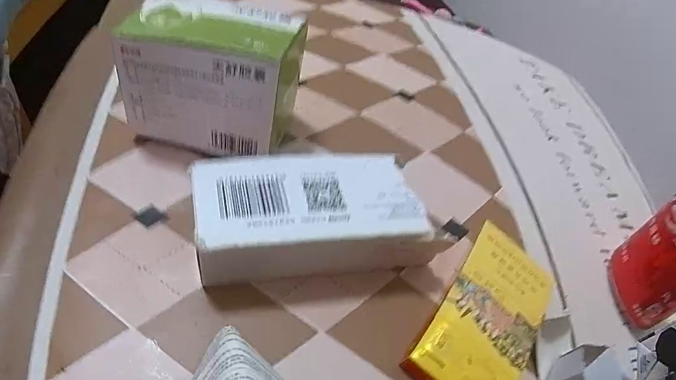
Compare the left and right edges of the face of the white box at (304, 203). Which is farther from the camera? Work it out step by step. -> Normal (right, down, forward): [0.24, -0.61, -0.76]
Result: Right
